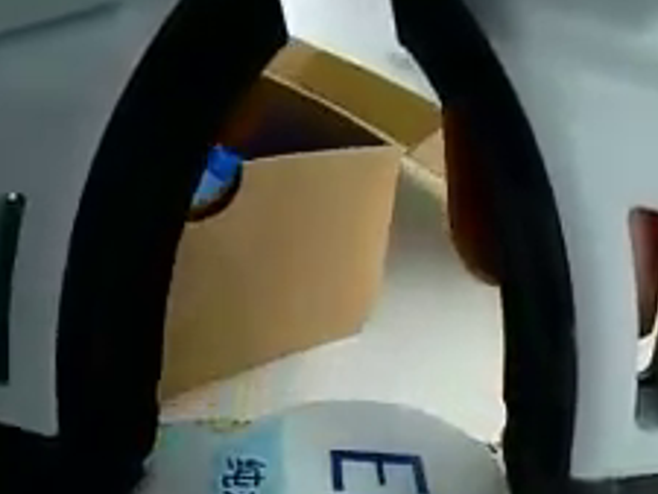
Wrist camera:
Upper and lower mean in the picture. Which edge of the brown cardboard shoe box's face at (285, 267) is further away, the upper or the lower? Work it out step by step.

Normal (right, down, forward): x=0.53, y=0.48, z=-0.70
Result: Lower.

